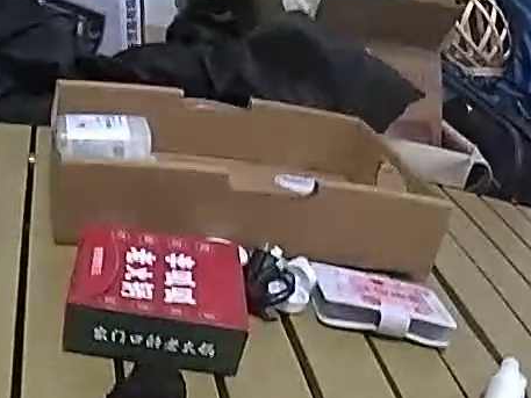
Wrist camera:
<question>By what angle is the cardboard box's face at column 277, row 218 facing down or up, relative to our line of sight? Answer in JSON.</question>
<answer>{"direction": "down", "degrees": 29}</answer>
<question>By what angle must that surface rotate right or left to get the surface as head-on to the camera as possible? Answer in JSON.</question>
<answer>{"turn": "left", "degrees": 17}</answer>
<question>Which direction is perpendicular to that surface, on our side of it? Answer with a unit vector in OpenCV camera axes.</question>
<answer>(0.25, 0.44, -0.86)</answer>
